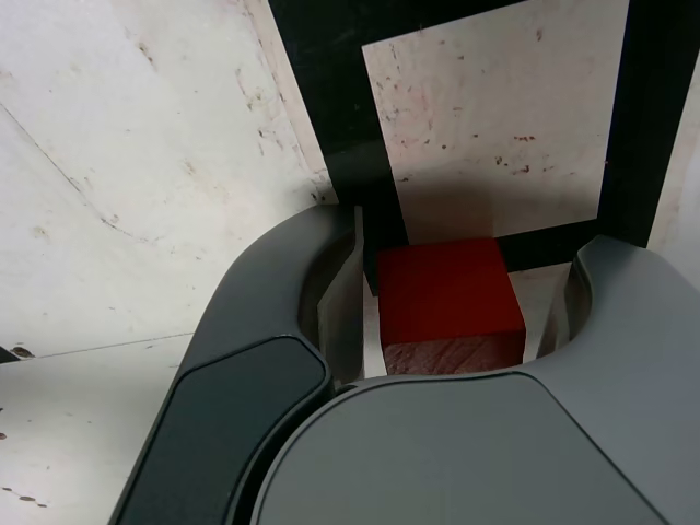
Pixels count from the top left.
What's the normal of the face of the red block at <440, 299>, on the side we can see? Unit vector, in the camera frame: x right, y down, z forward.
(-0.16, -0.75, -0.65)
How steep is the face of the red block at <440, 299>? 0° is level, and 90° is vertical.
88°
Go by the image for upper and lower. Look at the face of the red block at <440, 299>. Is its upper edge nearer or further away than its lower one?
Further away
